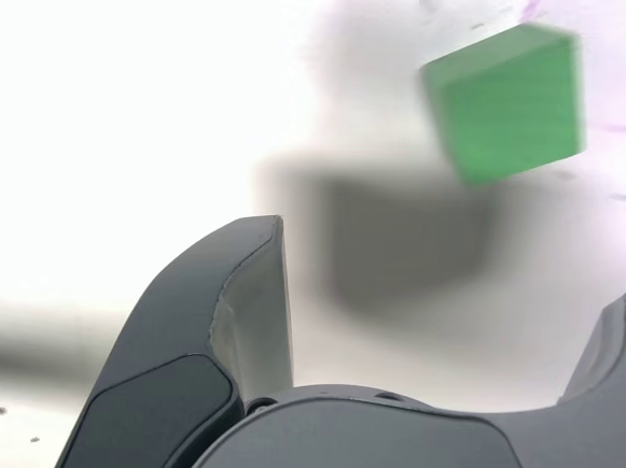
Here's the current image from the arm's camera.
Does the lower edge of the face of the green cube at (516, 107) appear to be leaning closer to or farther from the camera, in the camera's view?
farther
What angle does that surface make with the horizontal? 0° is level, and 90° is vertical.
4 degrees
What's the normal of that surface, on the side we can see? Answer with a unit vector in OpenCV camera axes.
[-0.13, 0.51, -0.85]
